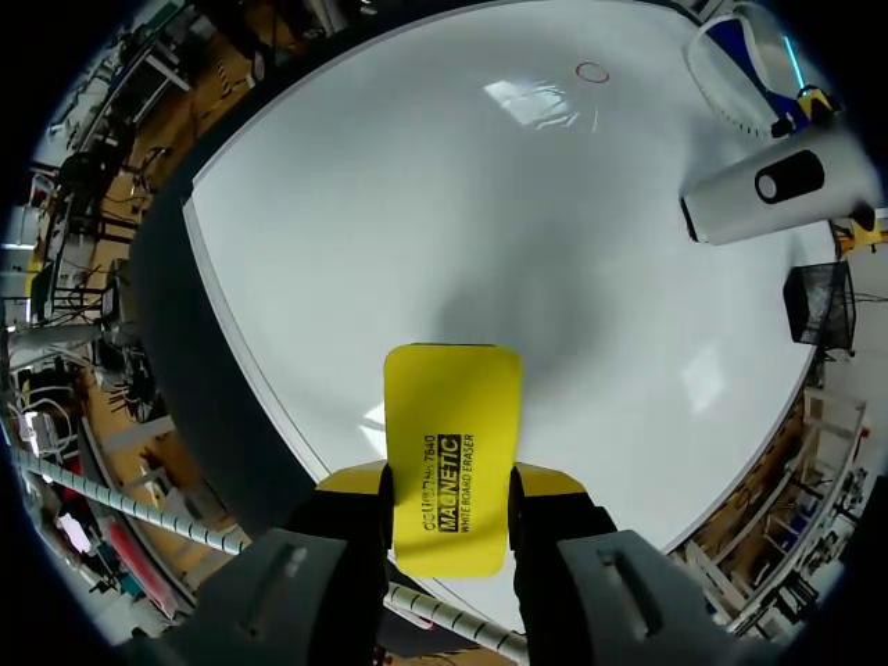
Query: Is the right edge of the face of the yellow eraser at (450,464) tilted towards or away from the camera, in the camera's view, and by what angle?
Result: 1 deg towards
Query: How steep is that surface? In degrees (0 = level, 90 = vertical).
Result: 4 deg
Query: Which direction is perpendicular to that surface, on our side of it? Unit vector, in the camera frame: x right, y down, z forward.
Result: x=-0.03, y=-0.01, z=-1.00
